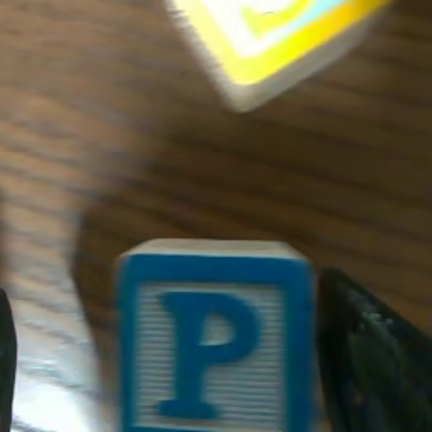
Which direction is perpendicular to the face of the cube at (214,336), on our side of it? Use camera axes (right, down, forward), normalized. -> x=-0.01, y=0.02, z=-1.00
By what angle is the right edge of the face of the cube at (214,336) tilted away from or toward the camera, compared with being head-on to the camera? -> Toward by 1°.
